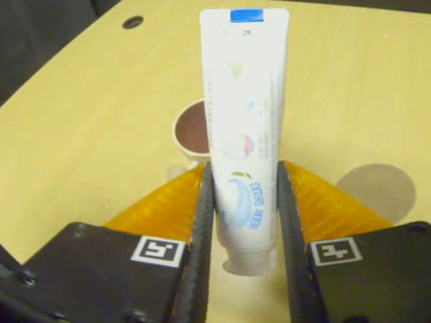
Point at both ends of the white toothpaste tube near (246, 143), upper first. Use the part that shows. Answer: (244, 8) and (249, 274)
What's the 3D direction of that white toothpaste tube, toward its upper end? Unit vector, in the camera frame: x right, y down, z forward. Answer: (-0.04, -0.88, -0.47)
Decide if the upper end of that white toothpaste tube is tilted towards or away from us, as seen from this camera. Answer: Towards us
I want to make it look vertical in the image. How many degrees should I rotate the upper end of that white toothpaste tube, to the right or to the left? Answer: Turn it to the right by 1°
